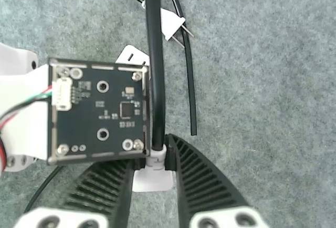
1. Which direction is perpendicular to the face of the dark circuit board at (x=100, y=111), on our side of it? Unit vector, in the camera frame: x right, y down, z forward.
x=0.45, y=0.04, z=-0.89
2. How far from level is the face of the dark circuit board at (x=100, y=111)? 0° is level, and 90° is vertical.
24 deg
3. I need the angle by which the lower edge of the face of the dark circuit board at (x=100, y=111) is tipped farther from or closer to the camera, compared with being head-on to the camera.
farther by 2 deg
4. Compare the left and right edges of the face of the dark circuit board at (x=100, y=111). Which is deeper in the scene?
right
